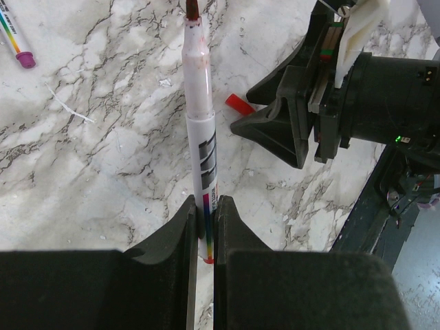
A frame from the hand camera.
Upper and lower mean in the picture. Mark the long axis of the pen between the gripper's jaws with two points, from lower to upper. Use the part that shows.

<209, 263> and <193, 0>

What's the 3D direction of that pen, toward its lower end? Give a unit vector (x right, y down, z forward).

x=0.01, y=0.77, z=0.64

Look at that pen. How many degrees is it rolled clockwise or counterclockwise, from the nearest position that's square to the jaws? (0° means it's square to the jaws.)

0 degrees

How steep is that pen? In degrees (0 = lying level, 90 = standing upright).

38 degrees

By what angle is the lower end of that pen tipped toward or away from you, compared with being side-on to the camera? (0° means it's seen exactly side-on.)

43 degrees away

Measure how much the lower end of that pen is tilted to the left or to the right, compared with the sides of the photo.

3 degrees right

